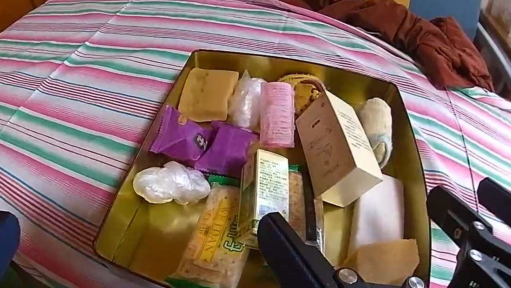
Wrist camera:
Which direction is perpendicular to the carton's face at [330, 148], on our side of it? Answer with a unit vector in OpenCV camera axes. (-0.79, -0.31, -0.54)
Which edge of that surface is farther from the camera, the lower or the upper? the upper edge
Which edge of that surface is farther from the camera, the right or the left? the left edge
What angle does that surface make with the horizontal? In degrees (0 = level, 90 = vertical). 60°
